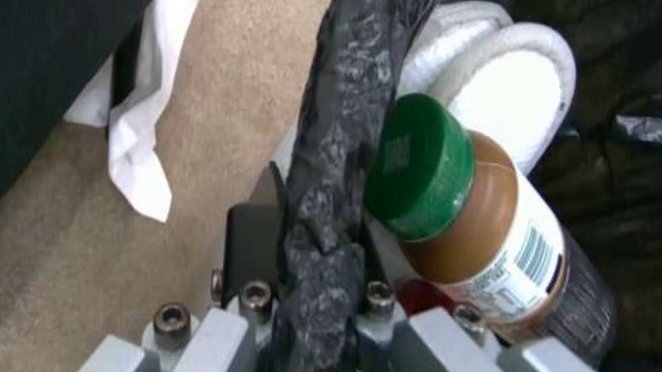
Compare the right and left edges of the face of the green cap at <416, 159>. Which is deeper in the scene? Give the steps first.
Normal (right, down, forward): [-0.58, -0.24, -0.77]
Result: the left edge
